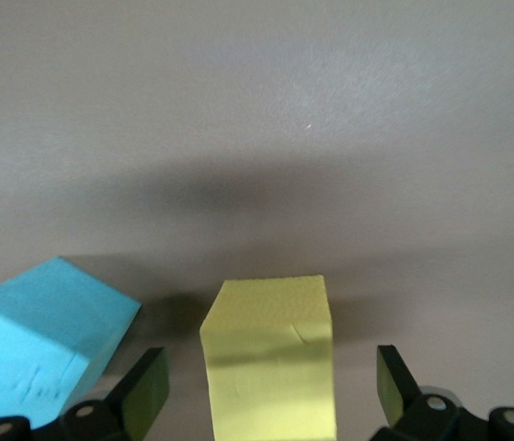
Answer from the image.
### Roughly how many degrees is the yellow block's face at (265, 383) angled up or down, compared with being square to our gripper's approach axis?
5 degrees down.

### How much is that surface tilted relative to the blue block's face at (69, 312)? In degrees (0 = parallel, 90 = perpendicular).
87 degrees.

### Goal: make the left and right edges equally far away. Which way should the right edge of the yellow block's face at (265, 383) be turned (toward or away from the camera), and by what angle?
Turn it 6 degrees away from the camera.

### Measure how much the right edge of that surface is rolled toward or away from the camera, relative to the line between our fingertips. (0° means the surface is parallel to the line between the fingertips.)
1 degree toward.

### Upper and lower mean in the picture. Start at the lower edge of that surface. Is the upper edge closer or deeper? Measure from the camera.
Closer.

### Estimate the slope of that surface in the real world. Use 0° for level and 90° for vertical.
1 degree.

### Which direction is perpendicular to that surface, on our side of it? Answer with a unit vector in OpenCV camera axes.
x=-0.11, y=0.21, z=-0.97

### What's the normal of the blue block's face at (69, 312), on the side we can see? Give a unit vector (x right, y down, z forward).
x=0.48, y=-0.83, z=-0.29

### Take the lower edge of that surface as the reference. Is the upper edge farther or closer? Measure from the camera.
Farther.

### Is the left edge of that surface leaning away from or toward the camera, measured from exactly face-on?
Toward.

